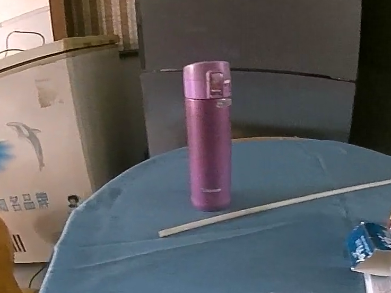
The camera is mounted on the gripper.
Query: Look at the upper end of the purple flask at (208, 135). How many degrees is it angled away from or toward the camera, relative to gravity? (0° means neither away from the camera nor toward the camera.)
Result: 2° toward the camera
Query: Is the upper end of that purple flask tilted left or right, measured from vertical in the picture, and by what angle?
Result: 2° left
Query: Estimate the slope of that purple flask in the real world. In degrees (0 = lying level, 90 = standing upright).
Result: 88°
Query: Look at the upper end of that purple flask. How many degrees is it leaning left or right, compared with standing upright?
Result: 1° left
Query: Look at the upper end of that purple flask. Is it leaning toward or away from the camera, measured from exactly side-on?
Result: toward the camera
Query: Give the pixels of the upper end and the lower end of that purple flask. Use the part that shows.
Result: (205, 61) and (211, 211)
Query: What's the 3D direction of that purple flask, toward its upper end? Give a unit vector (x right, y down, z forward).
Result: x=-0.06, y=-0.92, z=-0.38
